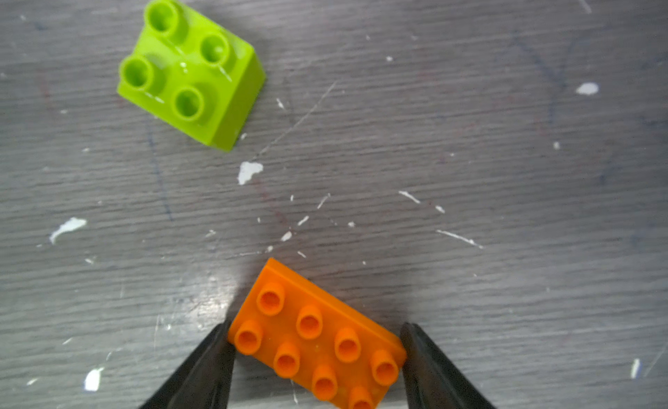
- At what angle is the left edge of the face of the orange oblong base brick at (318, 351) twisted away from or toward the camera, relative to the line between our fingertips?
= Toward by 1°
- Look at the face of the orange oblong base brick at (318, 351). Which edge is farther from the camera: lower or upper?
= Lower
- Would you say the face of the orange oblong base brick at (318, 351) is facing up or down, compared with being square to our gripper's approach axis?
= Up
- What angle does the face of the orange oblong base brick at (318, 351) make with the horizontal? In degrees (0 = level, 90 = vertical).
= 2°
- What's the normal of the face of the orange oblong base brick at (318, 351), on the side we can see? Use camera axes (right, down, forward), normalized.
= x=0.04, y=0.07, z=-1.00
